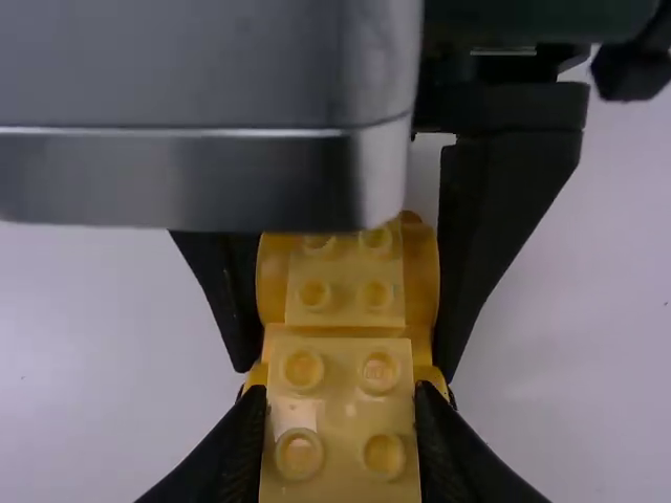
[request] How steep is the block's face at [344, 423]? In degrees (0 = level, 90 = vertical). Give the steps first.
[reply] Normal (right, down, forward): (-0.05, -0.47, -0.88)
Up: (-0.06, -0.44, -0.89)
Result: 2°
